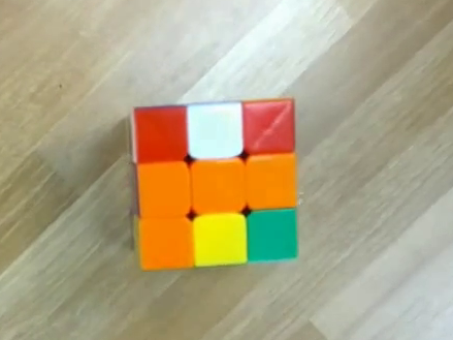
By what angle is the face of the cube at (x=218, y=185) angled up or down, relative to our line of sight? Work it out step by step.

Normal (right, down, forward): [0.18, 0.09, -0.98]
Result: Down by 6°.

